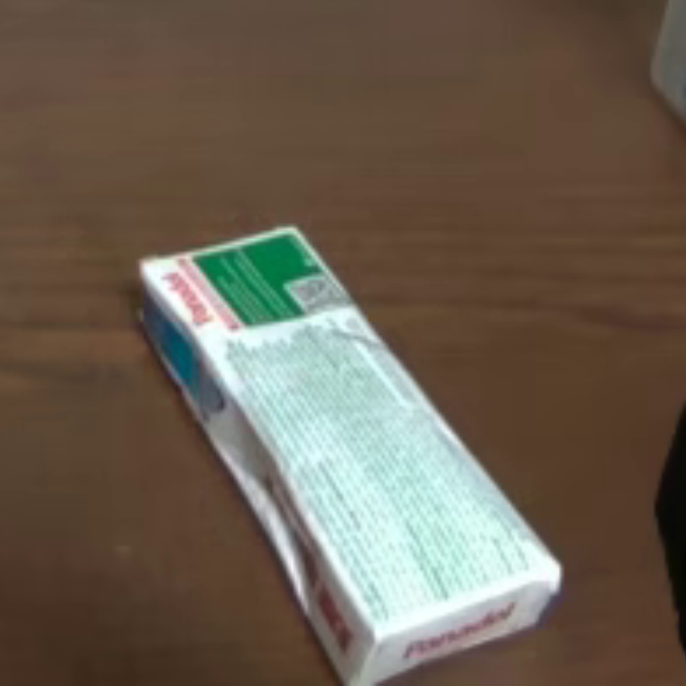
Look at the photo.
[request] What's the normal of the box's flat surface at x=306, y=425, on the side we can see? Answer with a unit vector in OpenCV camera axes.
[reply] x=0.16, y=-0.70, z=-0.69
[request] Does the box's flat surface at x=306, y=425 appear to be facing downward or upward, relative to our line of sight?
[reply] Upward.
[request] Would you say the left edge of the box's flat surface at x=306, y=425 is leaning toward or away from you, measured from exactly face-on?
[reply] Toward me.
